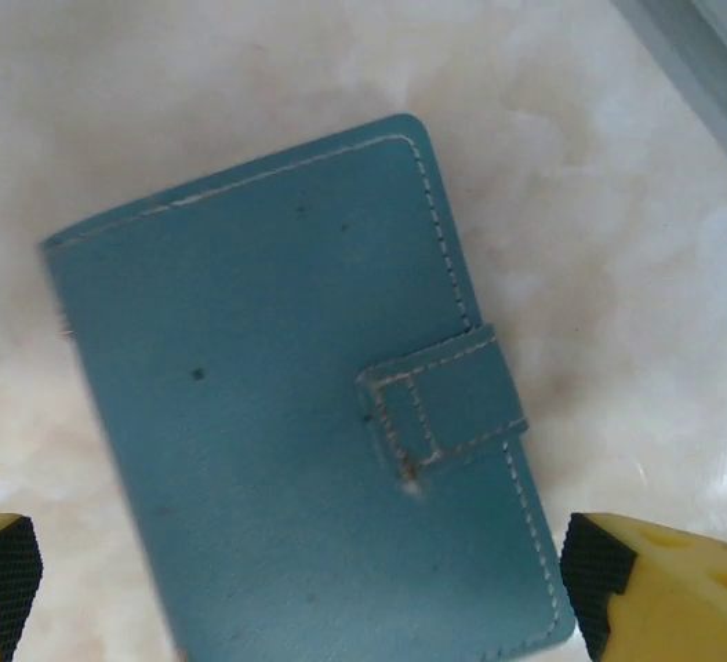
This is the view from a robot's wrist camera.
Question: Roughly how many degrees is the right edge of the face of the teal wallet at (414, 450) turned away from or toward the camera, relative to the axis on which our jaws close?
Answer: Away by 2°

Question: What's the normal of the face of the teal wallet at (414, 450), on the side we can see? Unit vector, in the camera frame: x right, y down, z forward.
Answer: (0.16, 0.06, -0.99)

